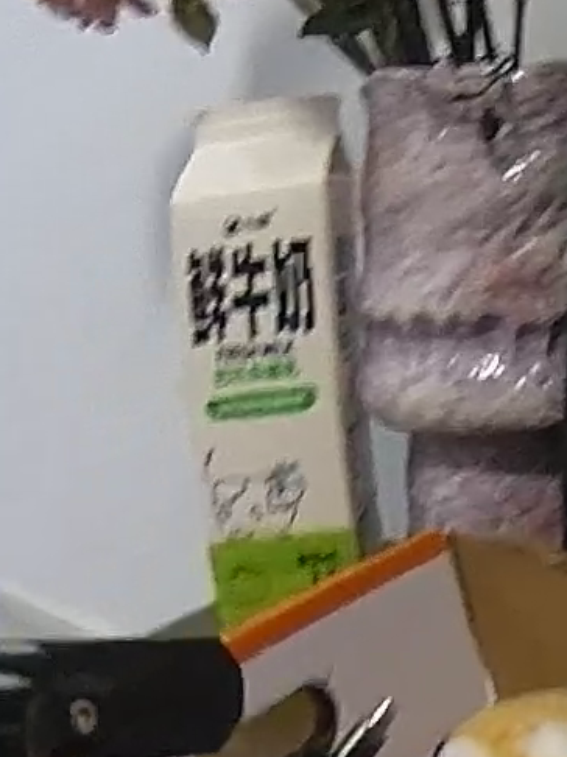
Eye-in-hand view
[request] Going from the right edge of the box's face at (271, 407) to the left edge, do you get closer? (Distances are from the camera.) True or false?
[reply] False
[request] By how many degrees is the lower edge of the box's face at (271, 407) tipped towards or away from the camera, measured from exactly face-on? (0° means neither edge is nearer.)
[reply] Away from the camera by 11 degrees
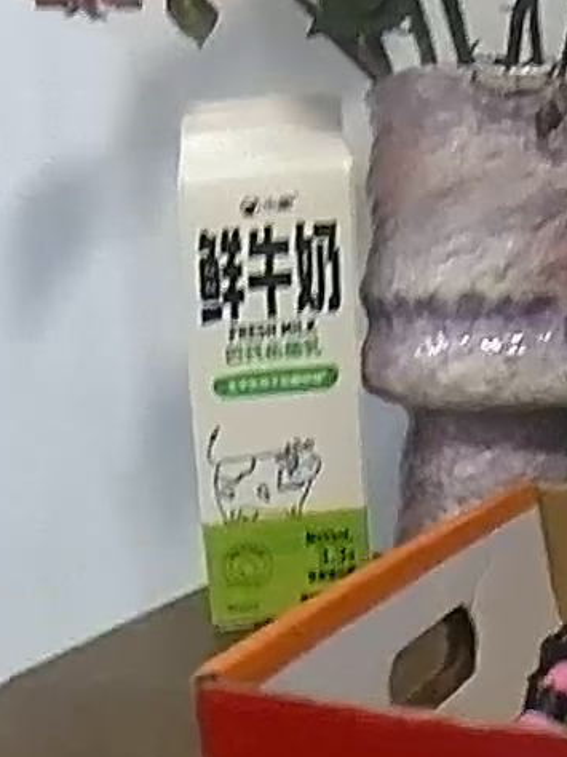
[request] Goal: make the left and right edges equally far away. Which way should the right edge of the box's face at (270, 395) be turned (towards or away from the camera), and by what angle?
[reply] Turn it towards the camera by 1 degree
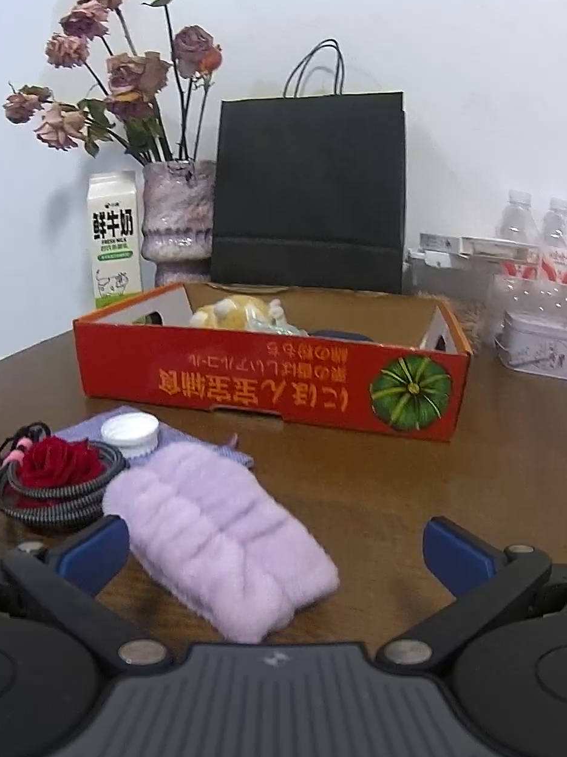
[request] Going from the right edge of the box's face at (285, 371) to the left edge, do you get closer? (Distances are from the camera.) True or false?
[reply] False
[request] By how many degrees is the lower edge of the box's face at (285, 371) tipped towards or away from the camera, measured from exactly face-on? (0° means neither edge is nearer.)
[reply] Away from the camera by 22 degrees
